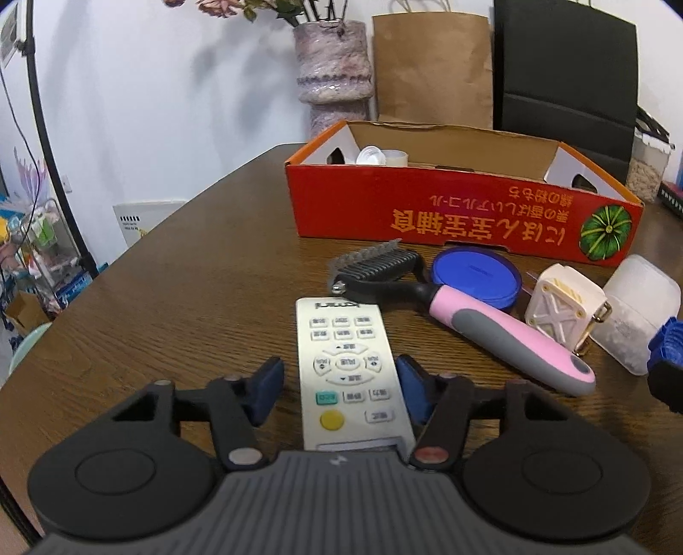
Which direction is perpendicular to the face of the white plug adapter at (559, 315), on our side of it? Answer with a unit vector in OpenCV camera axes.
x=-0.86, y=0.30, z=-0.40
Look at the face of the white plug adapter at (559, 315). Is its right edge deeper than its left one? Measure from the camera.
Nope
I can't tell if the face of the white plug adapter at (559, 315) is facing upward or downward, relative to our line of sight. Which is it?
Down
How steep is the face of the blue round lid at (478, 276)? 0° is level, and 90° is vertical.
1°
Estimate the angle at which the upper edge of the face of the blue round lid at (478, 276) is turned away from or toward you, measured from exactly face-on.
Away by 54°
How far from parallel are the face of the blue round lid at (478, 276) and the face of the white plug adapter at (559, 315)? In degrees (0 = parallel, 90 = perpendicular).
87°
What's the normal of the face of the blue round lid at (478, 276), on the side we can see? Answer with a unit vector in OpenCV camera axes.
x=-0.05, y=-0.79, z=-0.61
